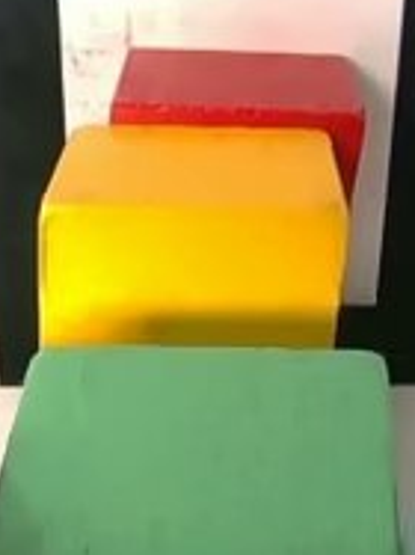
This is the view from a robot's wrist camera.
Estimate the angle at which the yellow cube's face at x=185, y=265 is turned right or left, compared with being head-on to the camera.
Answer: 4 degrees left
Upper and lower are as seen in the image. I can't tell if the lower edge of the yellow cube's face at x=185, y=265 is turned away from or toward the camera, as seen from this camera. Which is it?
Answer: away
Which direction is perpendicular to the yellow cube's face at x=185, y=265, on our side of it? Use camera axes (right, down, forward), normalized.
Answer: x=-0.05, y=0.31, z=-0.95
